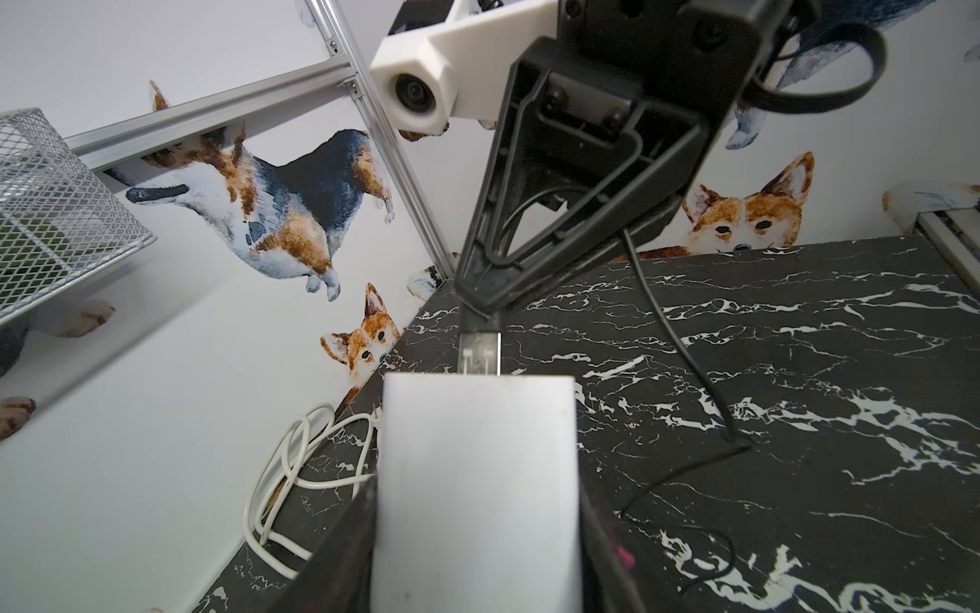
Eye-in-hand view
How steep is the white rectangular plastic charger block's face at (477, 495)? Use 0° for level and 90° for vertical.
51°
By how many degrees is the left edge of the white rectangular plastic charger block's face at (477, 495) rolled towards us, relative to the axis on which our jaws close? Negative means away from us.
1
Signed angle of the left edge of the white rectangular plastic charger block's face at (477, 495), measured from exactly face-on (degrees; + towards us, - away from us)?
0
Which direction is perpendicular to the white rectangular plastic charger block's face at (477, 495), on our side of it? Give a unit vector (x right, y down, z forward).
x=0.04, y=-0.16, z=-0.99
